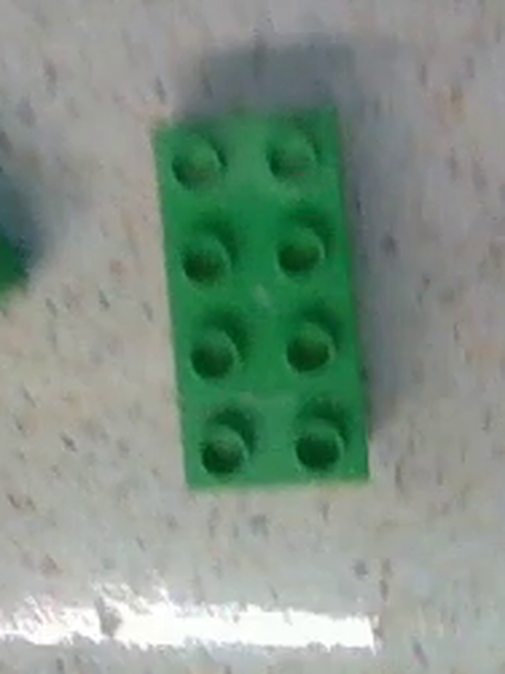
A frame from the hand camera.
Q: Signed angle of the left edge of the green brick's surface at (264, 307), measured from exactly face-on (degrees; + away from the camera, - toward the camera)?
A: 4
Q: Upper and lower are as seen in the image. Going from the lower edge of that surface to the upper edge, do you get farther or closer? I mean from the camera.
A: Closer
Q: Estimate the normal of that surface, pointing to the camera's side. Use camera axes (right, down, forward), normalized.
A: x=-0.09, y=0.20, z=-0.98
